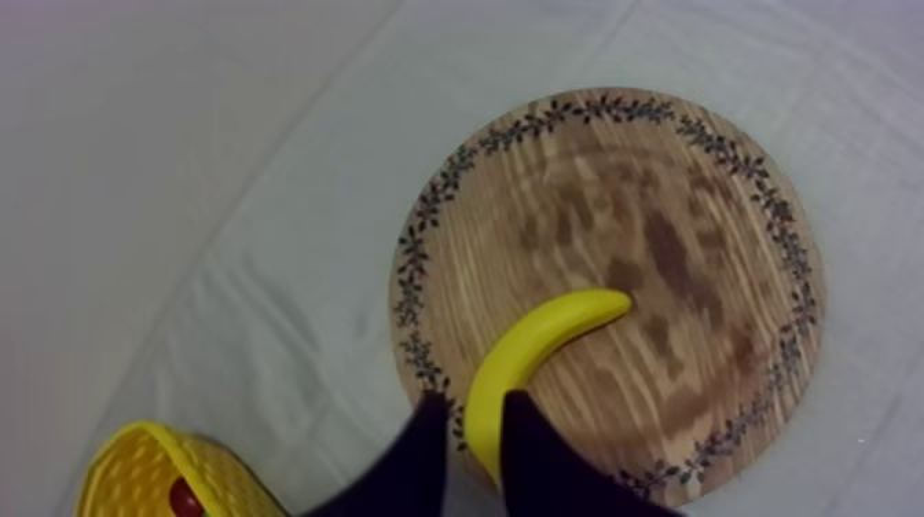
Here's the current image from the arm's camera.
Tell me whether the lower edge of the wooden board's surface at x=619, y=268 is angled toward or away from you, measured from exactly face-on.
Toward

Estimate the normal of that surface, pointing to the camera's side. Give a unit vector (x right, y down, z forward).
x=-0.30, y=-0.27, z=-0.92

